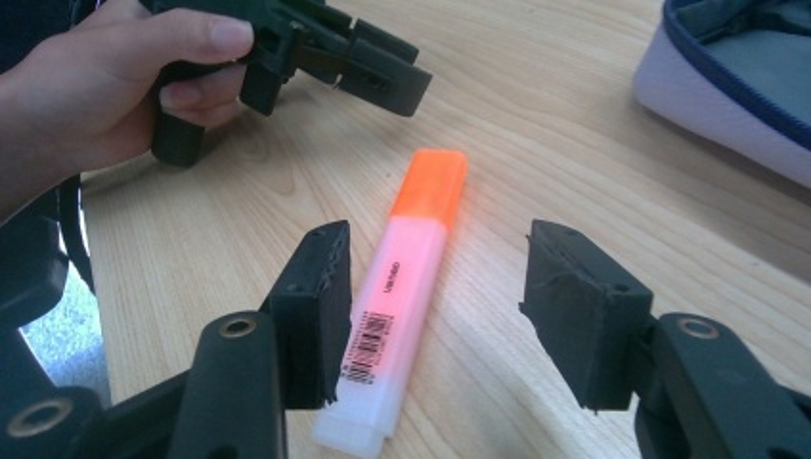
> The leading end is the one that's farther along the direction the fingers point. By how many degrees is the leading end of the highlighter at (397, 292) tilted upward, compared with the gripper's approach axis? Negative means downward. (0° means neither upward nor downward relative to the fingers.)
36
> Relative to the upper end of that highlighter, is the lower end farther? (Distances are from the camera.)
No.
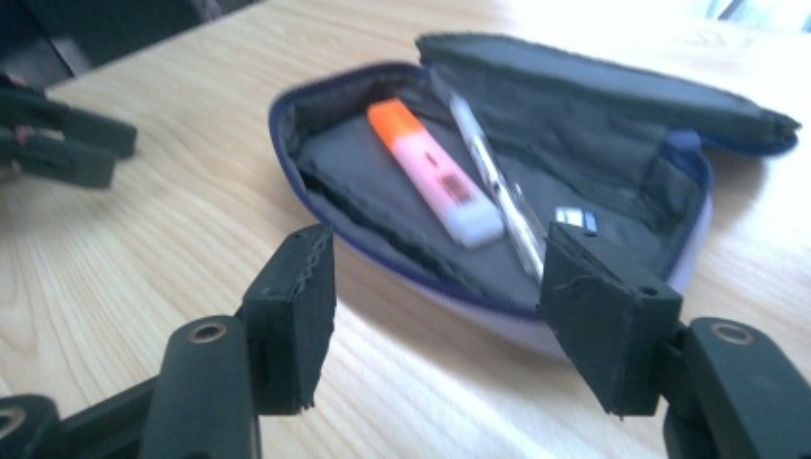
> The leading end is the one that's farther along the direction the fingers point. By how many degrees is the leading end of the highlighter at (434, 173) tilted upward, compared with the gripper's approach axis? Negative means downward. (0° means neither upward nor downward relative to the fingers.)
27
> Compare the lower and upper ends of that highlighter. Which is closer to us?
The lower end.
